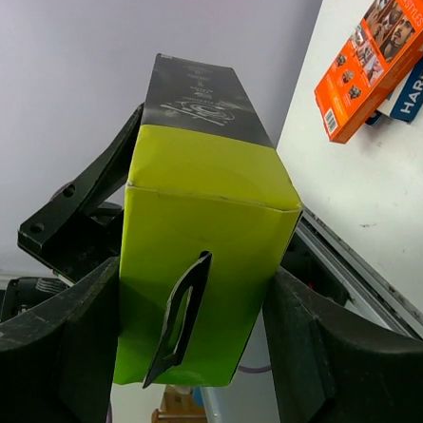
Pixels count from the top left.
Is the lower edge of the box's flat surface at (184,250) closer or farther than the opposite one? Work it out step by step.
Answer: Normal (right, down, forward): x=0.08, y=0.47, z=-0.88
Result: Farther
